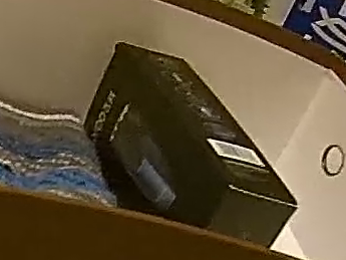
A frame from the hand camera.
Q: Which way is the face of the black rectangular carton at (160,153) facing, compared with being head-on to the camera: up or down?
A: up
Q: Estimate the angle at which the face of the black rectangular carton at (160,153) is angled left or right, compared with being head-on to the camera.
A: 54° left
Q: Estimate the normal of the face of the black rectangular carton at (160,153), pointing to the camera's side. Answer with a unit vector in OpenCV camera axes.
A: x=-0.78, y=-0.19, z=-0.59
